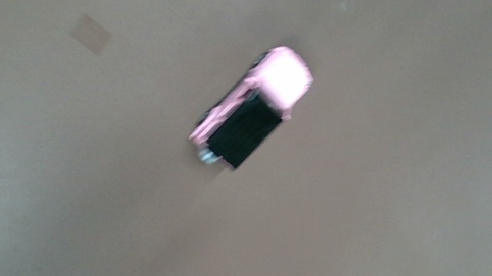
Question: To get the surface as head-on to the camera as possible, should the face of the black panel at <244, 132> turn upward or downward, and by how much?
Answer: turn it upward by 17 degrees

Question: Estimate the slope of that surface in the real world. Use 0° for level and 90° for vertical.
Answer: 4 degrees

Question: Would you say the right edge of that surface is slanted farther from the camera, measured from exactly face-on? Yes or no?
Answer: yes

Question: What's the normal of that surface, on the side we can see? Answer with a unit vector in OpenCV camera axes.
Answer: x=0.19, y=0.30, z=-0.93

